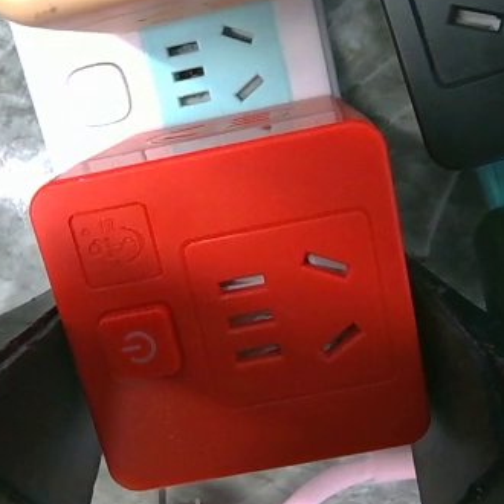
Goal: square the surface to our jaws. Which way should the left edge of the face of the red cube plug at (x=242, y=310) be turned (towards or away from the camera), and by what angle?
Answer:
0 degrees
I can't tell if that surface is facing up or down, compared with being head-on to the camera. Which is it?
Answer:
down
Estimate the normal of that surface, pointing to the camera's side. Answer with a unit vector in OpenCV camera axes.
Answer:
x=-0.05, y=0.32, z=-0.94
